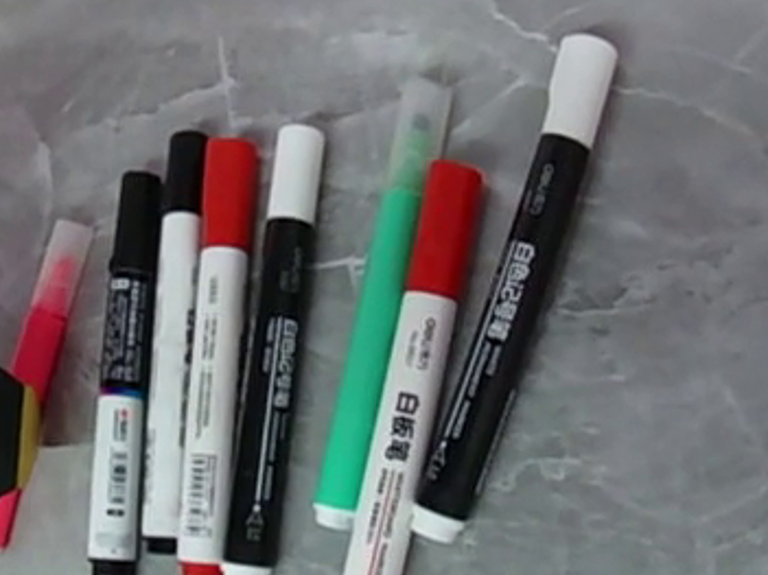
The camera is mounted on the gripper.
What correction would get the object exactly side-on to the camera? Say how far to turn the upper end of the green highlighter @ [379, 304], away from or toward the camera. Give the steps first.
Ends: upper [427, 80]; lower [328, 527]
Axis, lower to upper (right, down, forward): x=0.21, y=-0.96, z=0.17
Result: Turn it toward the camera by 10 degrees.

